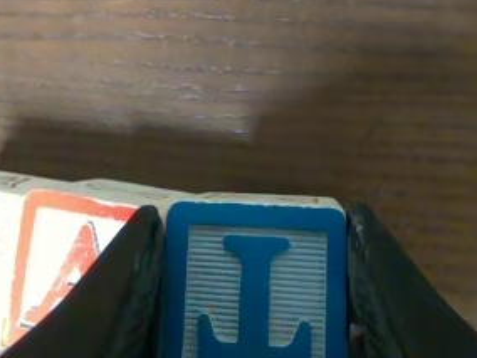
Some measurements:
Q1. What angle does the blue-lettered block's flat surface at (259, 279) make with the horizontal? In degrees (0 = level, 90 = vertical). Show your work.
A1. Normal (right, down, forward): (-0.02, -0.01, -1.00)
Up: (-0.21, 0.06, -0.98)
Result: 12°

